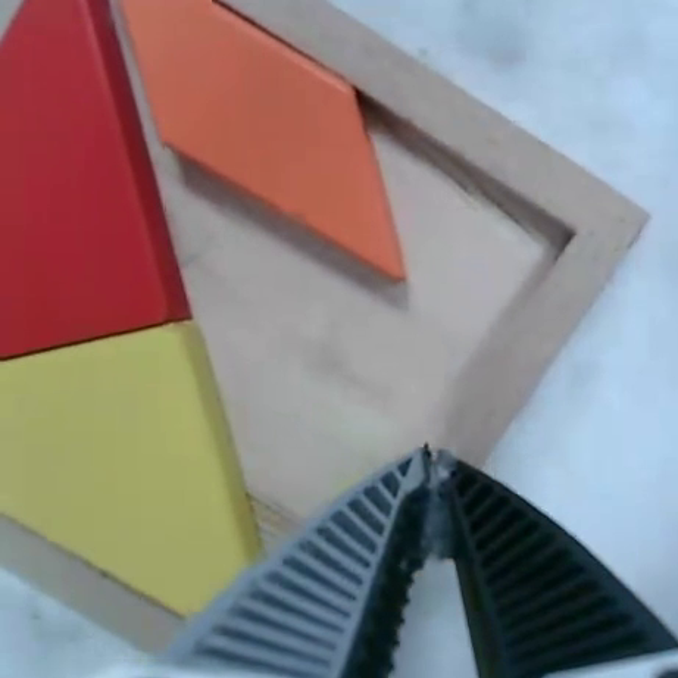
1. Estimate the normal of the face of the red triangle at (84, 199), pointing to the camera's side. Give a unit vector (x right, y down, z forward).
(-0.21, 0.18, -0.96)
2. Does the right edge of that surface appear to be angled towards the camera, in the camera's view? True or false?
True
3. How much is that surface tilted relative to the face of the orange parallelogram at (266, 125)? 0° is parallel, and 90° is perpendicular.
1°
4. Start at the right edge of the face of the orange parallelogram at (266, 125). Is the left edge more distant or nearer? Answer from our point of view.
More distant
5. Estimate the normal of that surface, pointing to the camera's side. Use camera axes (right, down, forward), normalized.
(-0.20, 0.19, -0.96)
